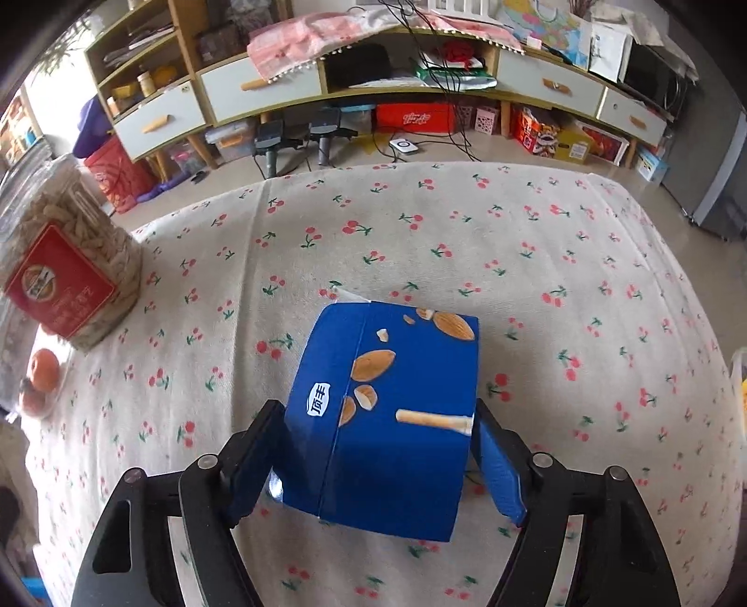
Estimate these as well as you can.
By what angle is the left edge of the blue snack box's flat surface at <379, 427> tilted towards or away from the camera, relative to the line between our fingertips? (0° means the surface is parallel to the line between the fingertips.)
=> Away from the camera by 6°
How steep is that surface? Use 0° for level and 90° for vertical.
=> 7°
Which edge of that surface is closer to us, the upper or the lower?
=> The lower edge
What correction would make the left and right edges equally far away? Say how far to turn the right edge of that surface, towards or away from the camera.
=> Turn it away from the camera by 5°
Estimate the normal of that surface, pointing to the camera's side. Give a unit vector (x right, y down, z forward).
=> [-0.11, -0.60, -0.79]
